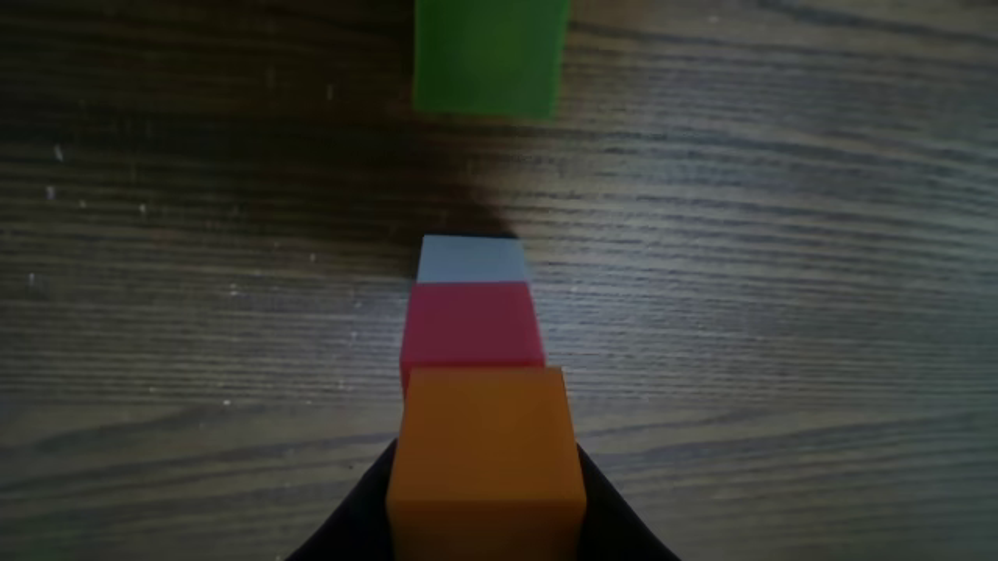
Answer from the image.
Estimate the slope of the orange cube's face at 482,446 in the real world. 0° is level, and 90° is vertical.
77 degrees

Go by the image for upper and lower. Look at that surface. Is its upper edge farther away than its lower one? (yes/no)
yes

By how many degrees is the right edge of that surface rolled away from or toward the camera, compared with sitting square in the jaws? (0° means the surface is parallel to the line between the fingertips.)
3 degrees away

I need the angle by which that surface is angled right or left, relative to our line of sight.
1 degree right

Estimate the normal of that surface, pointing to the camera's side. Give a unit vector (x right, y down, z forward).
x=0.03, y=-0.73, z=-0.68

